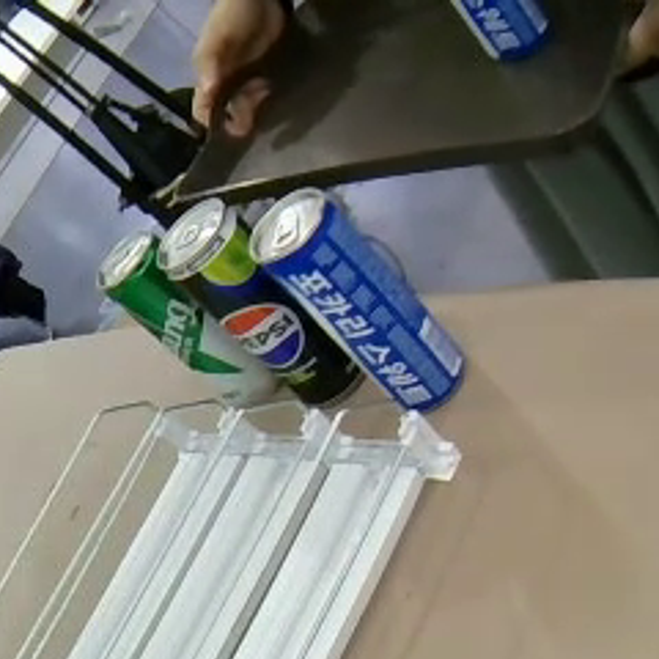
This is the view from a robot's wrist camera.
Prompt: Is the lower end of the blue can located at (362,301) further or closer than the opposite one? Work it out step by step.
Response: Ends: lower (448,398); upper (271,208)
Axis, upper to lower (right, down, forward): [0.62, 0.63, 0.46]
Result: further

